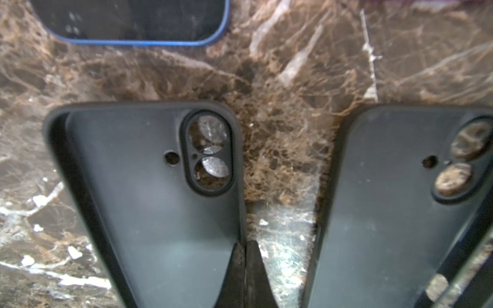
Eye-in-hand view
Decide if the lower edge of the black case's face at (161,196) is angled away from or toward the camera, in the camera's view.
Away
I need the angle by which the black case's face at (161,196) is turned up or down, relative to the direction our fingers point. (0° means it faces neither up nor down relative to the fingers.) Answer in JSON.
{"direction": "up", "degrees": 6}
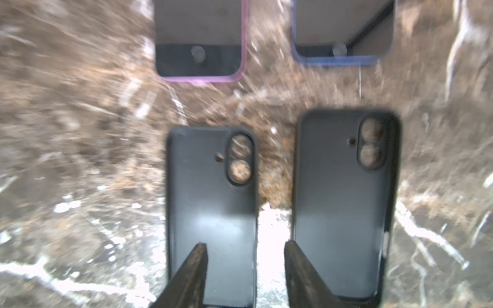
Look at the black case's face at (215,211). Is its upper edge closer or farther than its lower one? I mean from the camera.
Closer
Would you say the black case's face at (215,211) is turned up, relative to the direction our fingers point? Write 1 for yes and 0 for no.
1
